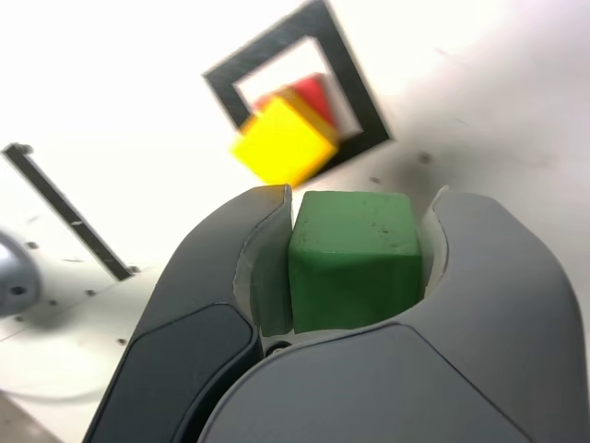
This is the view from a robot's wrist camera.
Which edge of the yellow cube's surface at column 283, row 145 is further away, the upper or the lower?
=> lower
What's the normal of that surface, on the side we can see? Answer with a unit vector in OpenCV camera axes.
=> x=-0.11, y=0.44, z=-0.89
